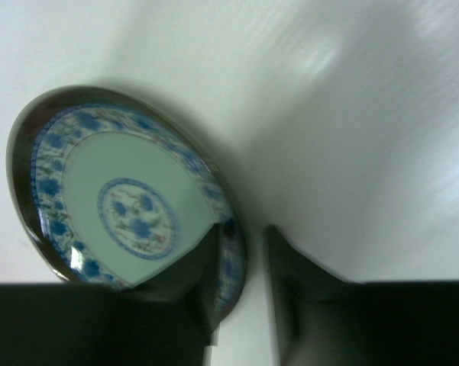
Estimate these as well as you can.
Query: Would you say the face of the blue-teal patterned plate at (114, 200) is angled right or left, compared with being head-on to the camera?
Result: left
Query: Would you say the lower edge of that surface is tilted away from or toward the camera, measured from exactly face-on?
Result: away
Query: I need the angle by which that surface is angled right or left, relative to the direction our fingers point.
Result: left by 18 degrees
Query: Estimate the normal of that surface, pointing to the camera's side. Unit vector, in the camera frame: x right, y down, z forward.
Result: [-0.33, 0.39, -0.86]
